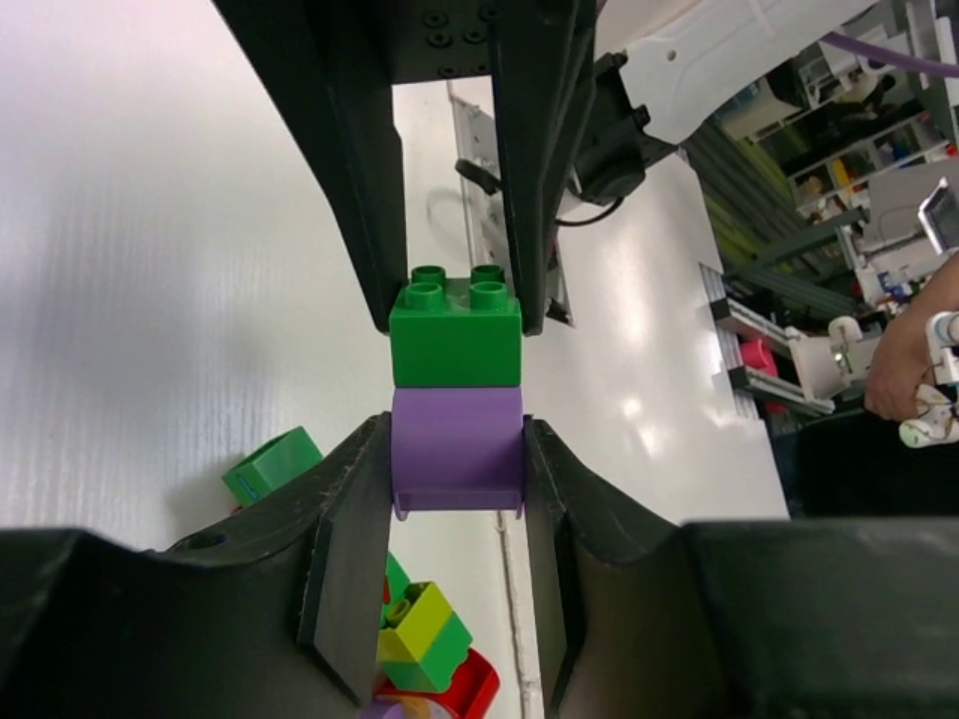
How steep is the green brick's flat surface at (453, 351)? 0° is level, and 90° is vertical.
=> 62°
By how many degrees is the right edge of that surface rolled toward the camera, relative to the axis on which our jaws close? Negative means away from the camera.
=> 1
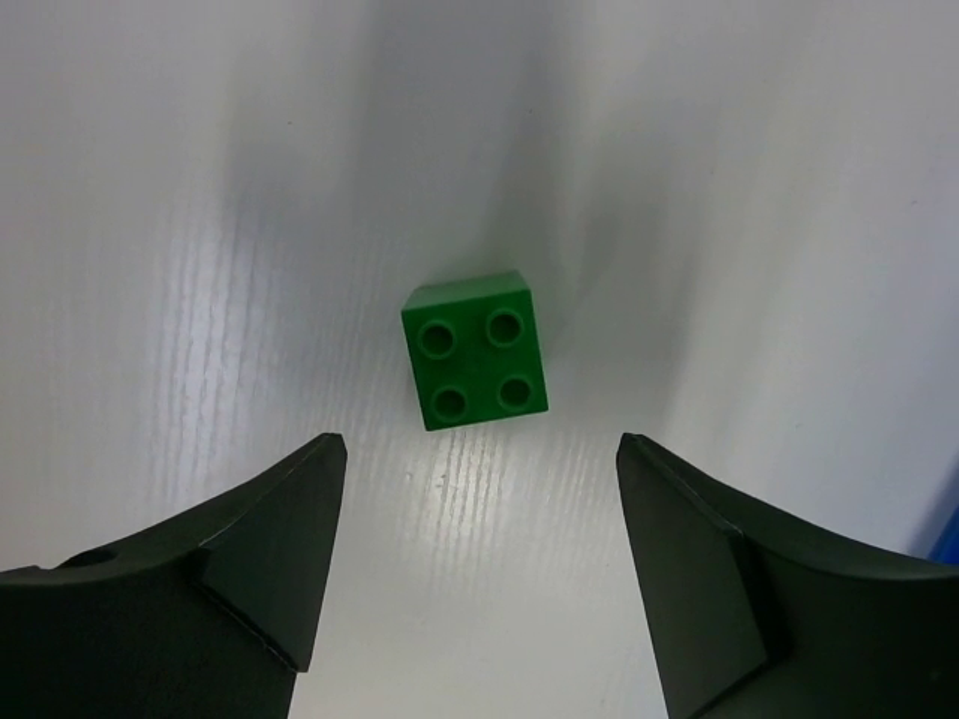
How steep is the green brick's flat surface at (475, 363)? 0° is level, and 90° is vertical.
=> 2°
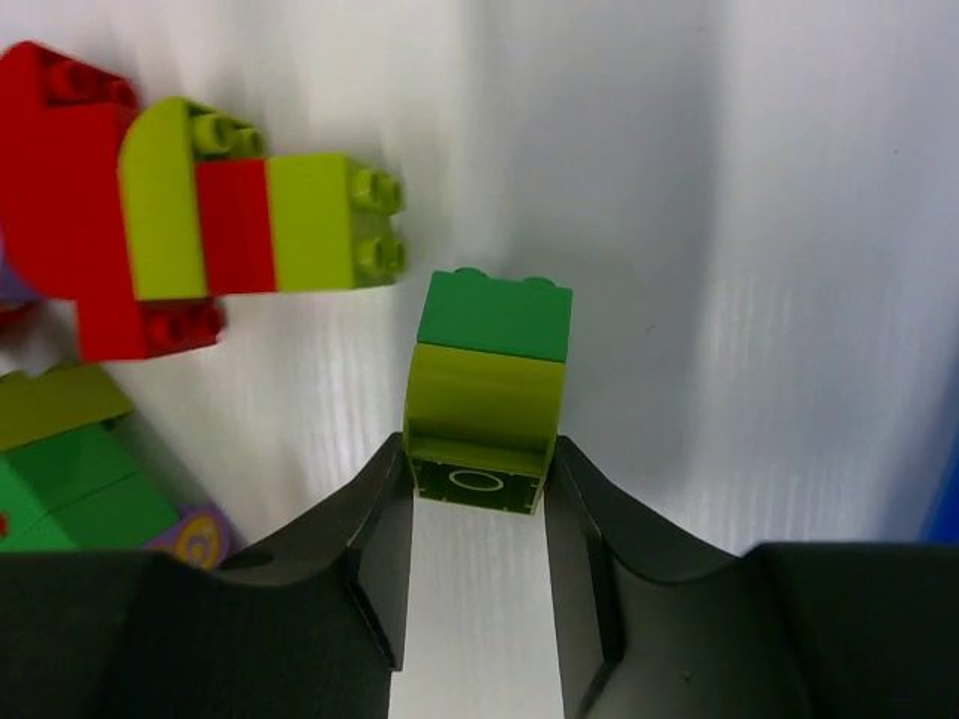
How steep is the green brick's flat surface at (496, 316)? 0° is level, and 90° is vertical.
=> 39°
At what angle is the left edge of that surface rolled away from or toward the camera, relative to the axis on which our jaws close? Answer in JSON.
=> {"direction": "toward", "degrees": 1}
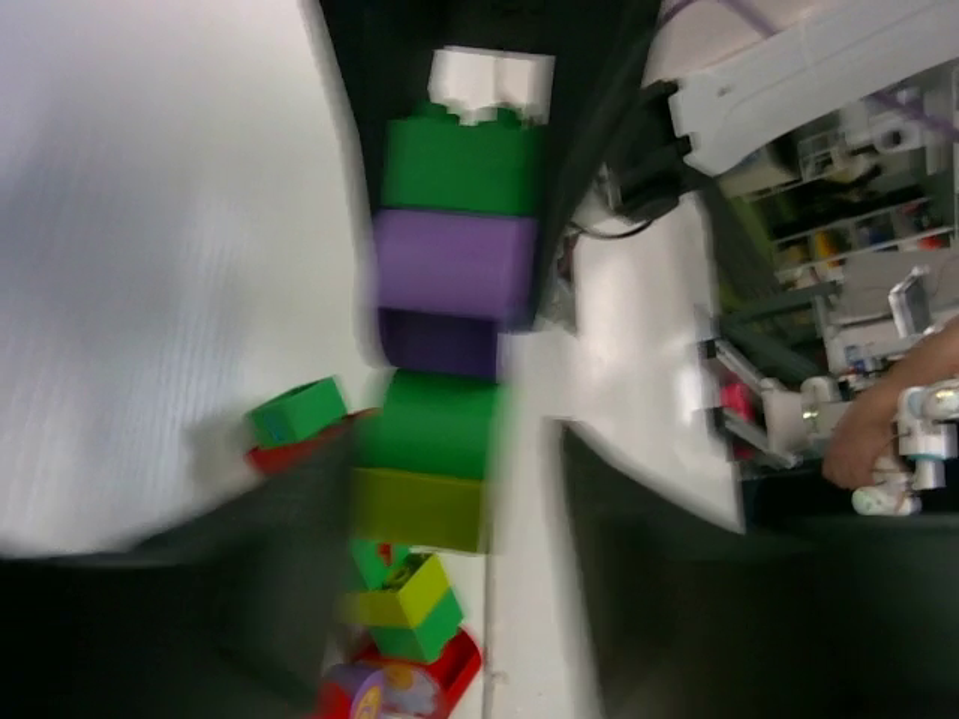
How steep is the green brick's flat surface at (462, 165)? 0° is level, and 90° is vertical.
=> 66°
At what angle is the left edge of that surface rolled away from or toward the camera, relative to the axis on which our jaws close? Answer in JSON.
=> {"direction": "away", "degrees": 8}
